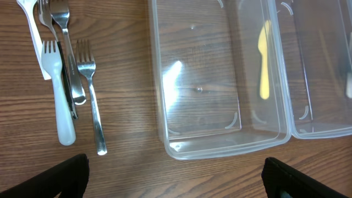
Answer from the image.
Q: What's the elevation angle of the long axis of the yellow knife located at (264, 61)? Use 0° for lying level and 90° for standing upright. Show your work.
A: Ends: upper (262, 21); lower (265, 99)
Axis, lower to upper (right, down, forward): x=-0.09, y=-0.99, z=-0.12
Up: x=0.27, y=-0.13, z=-0.95
Result: 13°
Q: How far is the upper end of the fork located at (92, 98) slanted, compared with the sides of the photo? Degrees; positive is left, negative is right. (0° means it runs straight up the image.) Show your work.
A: Ends: upper (82, 40); lower (102, 155)
Result: 10
